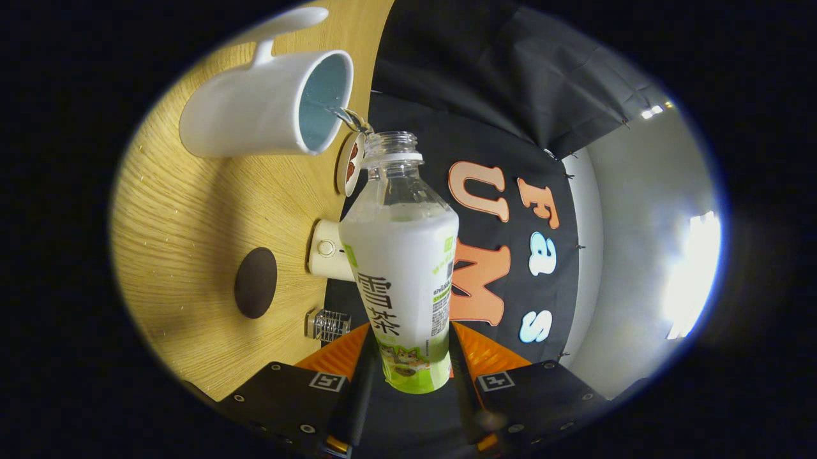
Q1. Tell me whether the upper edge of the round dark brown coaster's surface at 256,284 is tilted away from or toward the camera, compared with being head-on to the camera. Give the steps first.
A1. Normal (right, down, forward): (0.99, 0.09, 0.07)
Result: toward the camera

